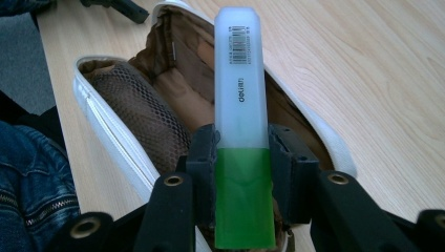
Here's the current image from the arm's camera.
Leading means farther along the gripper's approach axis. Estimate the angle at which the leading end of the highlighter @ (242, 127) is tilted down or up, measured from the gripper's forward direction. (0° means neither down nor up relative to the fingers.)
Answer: up by 55 degrees
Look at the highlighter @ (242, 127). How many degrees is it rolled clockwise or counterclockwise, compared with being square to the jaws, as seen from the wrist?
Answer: 0 degrees
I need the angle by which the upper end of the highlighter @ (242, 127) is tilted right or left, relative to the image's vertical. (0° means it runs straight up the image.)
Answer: left by 1 degree
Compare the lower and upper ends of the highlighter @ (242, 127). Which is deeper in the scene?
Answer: upper
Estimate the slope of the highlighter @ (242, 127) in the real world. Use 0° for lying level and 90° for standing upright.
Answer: 4 degrees
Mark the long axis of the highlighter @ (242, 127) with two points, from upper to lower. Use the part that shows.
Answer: (239, 6) and (244, 248)
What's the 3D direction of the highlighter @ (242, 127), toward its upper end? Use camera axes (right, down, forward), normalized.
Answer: (0.01, -0.96, 0.29)
